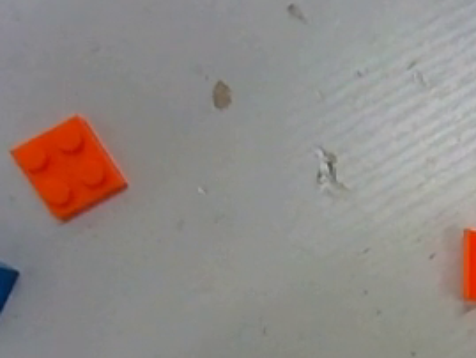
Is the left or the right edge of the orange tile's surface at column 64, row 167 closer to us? Right.
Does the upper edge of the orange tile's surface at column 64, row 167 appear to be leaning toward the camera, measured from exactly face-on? No.
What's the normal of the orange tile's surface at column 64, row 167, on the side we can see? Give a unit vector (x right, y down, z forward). [-0.32, -0.21, -0.93]
